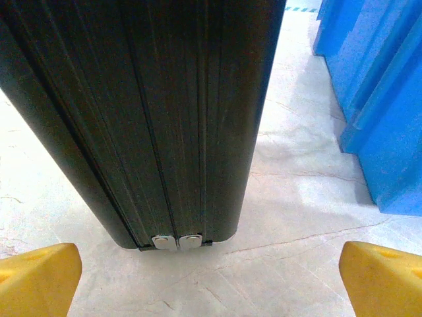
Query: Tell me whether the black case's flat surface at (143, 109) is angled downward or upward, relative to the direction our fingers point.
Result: down
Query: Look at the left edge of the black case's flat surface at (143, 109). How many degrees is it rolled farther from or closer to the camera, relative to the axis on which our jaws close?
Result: closer by 5°
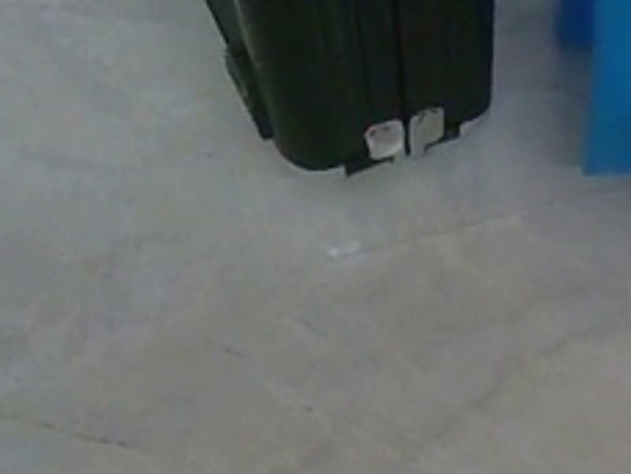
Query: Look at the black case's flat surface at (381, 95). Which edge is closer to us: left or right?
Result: left
